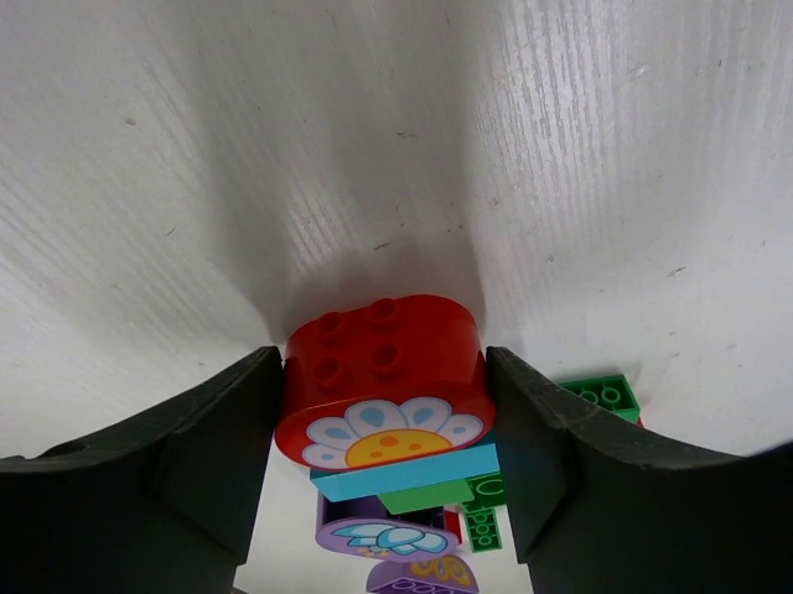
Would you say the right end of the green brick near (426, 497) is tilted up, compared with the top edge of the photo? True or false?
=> True
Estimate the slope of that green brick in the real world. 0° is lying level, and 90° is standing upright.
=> 1°
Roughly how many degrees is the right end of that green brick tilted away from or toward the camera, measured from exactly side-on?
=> 10° toward the camera
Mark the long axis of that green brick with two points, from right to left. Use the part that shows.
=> (472, 489) and (380, 505)
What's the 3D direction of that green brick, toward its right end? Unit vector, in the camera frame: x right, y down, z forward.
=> x=0.96, y=-0.24, z=-0.14
